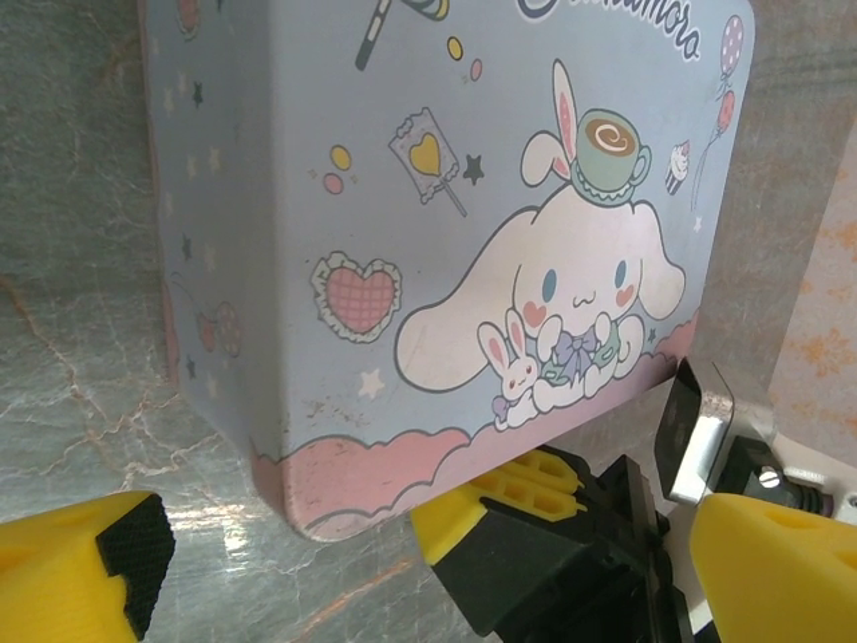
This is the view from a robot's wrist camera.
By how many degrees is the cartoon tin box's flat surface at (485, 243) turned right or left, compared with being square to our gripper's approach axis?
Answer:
Right by 40 degrees
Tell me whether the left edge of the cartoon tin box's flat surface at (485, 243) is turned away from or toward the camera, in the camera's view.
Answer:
Toward
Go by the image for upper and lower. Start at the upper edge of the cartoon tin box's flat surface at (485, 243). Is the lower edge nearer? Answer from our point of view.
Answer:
No
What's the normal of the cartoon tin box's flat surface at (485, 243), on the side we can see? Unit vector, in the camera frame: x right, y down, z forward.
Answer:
(0.64, 0.23, -0.73)
